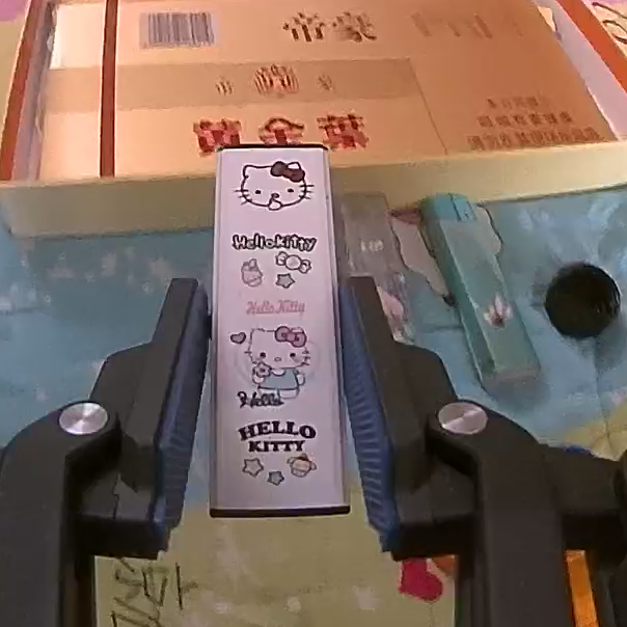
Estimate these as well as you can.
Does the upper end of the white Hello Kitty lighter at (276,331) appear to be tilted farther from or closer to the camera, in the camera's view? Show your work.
Ends: upper (268,146); lower (284,515)
Axis, lower to upper (right, down, forward): x=-0.07, y=-0.94, z=0.35
Result: Farther from the camera
